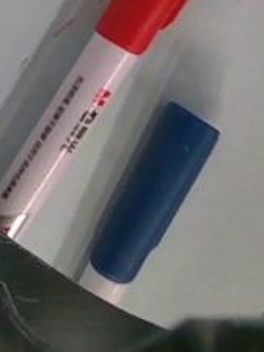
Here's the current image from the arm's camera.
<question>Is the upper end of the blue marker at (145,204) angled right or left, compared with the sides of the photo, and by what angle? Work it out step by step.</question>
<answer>Ends: upper (198,114); lower (92,292)
Result: 31 degrees right</answer>
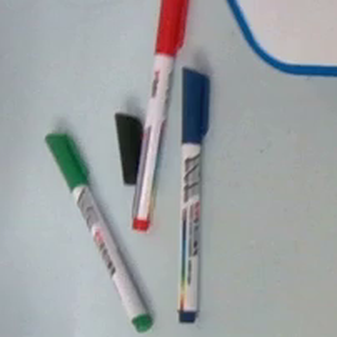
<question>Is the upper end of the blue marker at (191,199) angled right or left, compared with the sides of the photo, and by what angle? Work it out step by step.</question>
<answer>Ends: upper (195,70); lower (187,323)
Result: 2 degrees right</answer>
